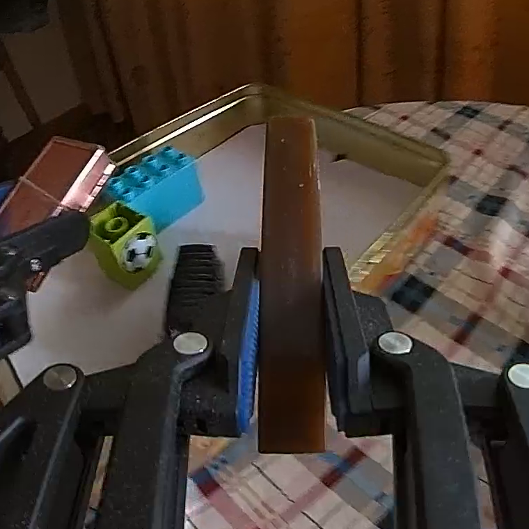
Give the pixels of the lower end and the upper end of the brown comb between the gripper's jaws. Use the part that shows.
(292, 452) and (290, 117)
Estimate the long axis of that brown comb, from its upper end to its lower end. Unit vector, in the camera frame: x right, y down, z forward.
[-0.03, 0.94, -0.35]
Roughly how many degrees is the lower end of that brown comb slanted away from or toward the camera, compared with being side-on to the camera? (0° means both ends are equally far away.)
21° toward the camera
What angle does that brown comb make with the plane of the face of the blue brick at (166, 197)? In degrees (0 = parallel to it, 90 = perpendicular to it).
35°
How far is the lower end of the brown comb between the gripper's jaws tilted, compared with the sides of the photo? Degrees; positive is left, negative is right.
0
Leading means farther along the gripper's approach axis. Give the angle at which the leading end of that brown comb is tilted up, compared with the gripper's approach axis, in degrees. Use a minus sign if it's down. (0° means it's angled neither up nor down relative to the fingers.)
39
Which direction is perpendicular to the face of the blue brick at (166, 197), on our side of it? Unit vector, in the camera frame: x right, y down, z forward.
[0.74, 0.45, -0.50]
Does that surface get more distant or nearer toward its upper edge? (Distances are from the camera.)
nearer
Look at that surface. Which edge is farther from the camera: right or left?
the right edge
